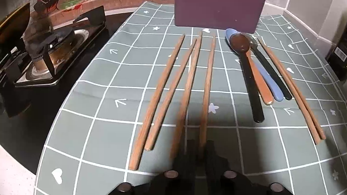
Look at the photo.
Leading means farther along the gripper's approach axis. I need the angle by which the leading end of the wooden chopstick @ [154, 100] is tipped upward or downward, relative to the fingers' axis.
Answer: 35° up.
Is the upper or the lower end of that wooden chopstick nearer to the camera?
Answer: Lower.
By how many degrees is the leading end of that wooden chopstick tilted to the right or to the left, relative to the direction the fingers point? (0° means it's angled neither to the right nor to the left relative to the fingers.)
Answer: 8° right.
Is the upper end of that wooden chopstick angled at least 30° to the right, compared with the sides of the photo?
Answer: No.
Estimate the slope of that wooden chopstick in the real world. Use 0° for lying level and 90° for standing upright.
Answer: 1°.
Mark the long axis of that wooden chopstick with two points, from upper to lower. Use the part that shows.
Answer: [184, 34] and [131, 170]
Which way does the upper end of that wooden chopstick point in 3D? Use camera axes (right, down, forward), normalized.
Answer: (0.22, -0.73, 0.65)
